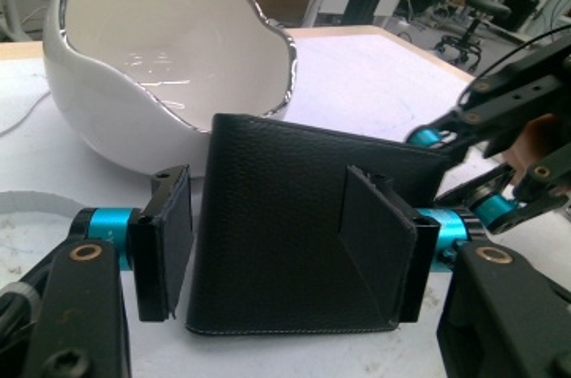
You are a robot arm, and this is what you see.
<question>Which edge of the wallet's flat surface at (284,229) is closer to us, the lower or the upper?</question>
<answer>Upper.</answer>
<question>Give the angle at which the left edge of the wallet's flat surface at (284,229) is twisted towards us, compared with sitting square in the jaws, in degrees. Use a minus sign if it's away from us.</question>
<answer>12</answer>
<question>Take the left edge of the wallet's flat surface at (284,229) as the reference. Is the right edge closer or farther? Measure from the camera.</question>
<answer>Farther.</answer>
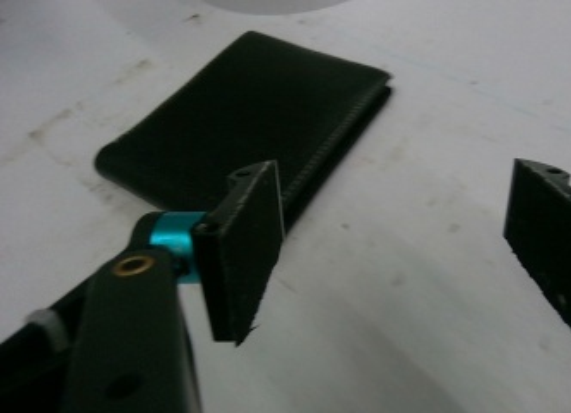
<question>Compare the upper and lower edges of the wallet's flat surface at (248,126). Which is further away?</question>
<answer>Upper.</answer>
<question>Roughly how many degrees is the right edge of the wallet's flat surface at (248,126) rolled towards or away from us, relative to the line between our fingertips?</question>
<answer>6° towards.</answer>
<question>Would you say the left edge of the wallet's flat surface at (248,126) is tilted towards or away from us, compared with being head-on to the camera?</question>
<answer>Away.</answer>
